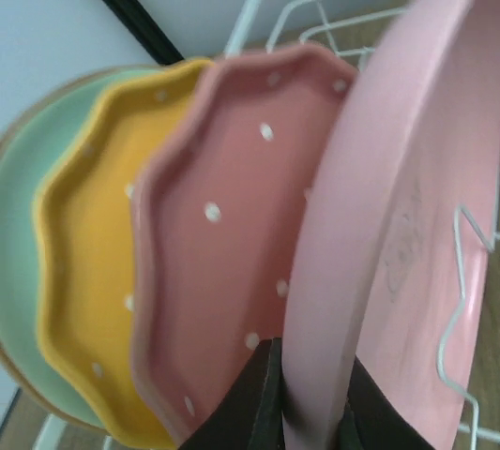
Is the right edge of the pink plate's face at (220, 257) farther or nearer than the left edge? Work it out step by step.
Normal (right, down, forward): [0.61, -0.11, -0.78]
Result: Farther
